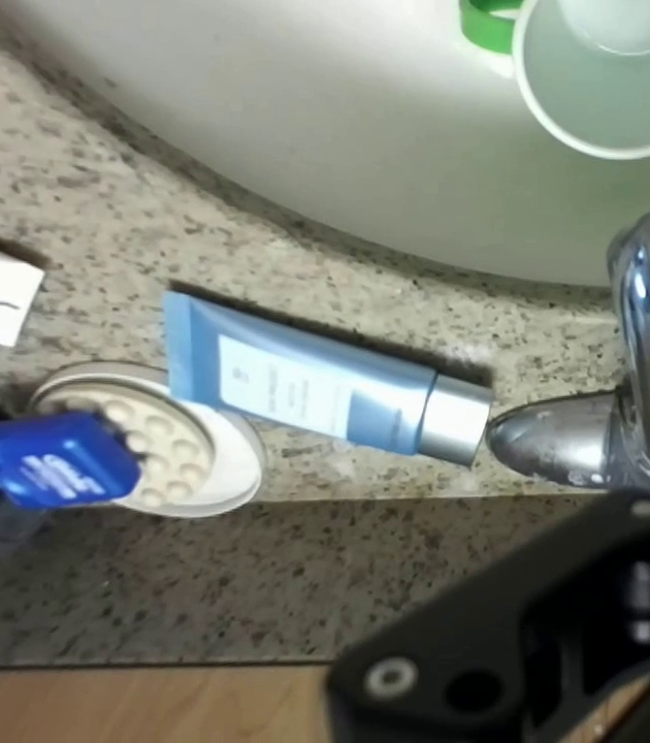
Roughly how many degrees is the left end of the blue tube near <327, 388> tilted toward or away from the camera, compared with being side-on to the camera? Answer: 13° away
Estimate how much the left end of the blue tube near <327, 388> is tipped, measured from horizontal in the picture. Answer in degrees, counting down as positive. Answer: -15
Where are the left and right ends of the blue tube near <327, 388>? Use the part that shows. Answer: <148, 340> and <483, 430>
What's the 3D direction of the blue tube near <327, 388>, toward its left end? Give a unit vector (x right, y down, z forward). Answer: (-0.93, -0.27, 0.23)
